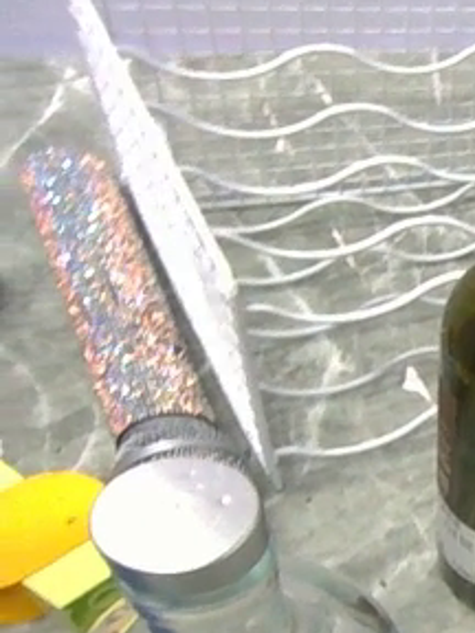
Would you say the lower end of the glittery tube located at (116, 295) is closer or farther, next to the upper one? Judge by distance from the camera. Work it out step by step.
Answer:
Ends: lower (171, 426); upper (52, 150)
Axis, upper to lower (right, down, forward): [0.23, 0.67, -0.71]
Result: Closer
